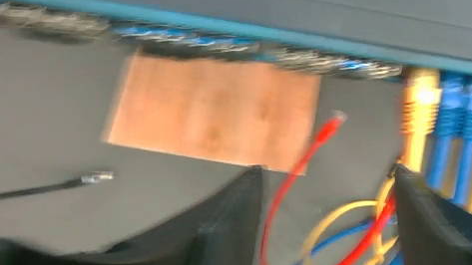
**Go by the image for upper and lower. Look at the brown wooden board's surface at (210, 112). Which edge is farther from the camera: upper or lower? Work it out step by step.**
Normal (right, down, forward): (-0.07, -0.21, -0.97)
Result: upper

